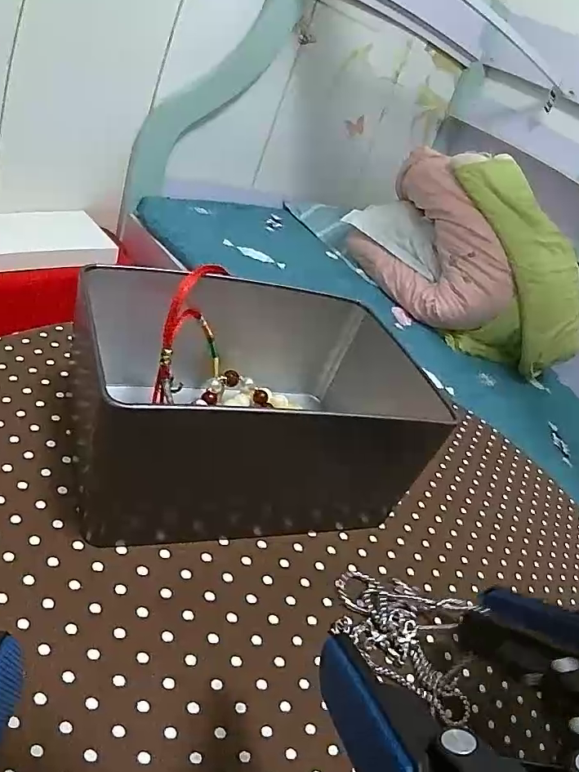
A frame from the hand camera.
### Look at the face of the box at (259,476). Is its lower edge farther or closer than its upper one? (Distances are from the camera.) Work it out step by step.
Normal (right, down, forward): x=0.36, y=0.64, z=-0.68
Result: Farther

